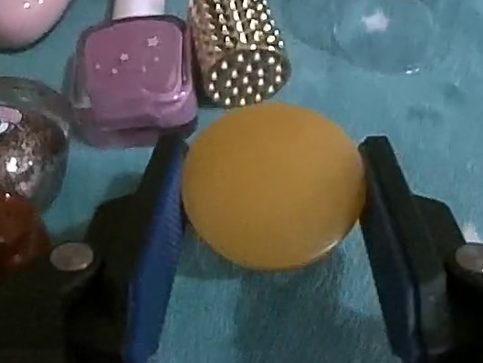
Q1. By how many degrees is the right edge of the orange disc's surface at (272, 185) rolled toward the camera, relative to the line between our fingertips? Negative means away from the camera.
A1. -4

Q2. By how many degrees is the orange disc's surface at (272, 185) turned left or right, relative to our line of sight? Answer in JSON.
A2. {"direction": "right", "degrees": 5}

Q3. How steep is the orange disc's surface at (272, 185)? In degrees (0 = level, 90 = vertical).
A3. 12°.

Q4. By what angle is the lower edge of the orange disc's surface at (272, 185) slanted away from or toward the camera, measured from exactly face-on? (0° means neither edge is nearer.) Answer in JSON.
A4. {"direction": "toward", "degrees": 17}

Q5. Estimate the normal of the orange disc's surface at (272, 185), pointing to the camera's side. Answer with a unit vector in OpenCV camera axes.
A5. x=0.03, y=-0.30, z=-0.95

